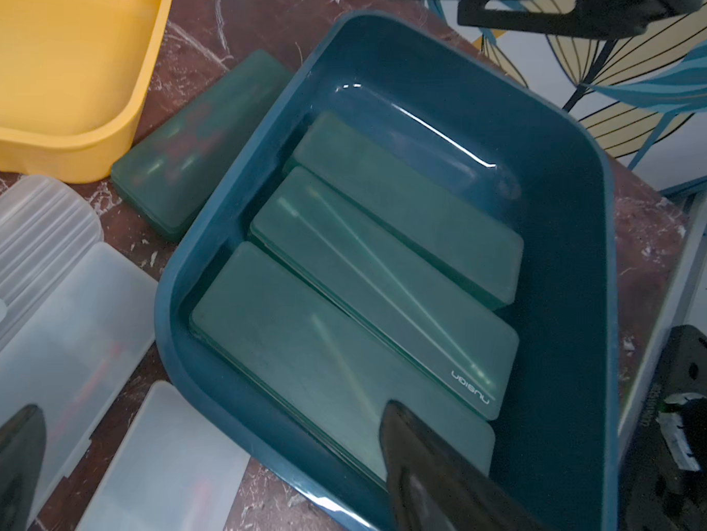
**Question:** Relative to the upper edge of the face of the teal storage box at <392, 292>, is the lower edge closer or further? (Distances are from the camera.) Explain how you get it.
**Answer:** Normal (right, down, forward): (0.48, -0.36, -0.80)
Result: Closer

